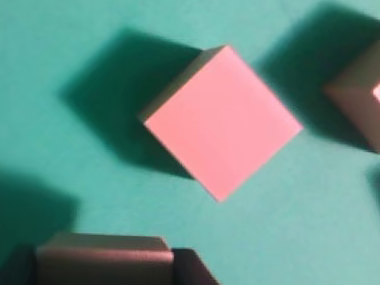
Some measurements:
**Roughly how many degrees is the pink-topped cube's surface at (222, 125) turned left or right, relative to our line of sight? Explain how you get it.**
Normal (right, down, forward): [0.16, 0.13, -0.98]
Result: 13° right

